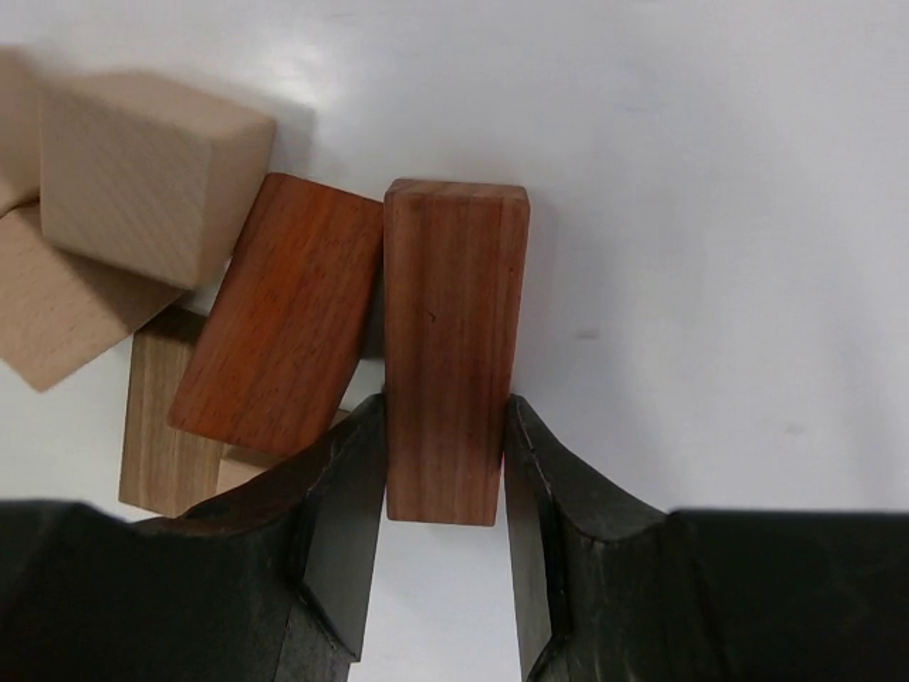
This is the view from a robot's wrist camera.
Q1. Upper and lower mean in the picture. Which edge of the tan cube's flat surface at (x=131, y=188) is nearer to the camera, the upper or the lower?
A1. the upper edge

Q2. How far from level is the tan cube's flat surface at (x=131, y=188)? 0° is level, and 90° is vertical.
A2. 3°

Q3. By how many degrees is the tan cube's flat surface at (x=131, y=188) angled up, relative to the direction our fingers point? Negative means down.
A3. 26

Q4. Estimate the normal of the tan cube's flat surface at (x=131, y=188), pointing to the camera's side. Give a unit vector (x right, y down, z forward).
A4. [-0.06, 0.41, -0.91]

